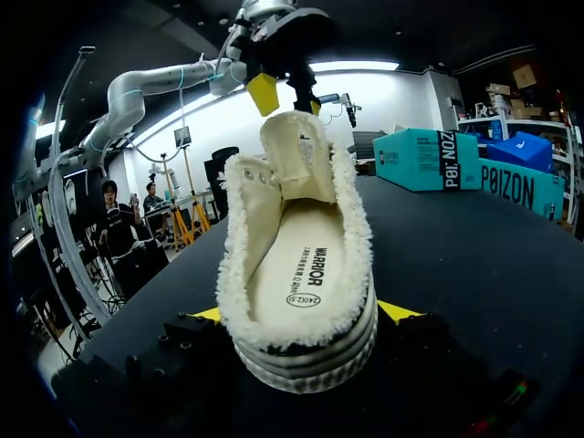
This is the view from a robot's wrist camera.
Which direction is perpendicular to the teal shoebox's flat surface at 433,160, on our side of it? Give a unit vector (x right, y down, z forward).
x=-0.16, y=0.33, z=-0.93
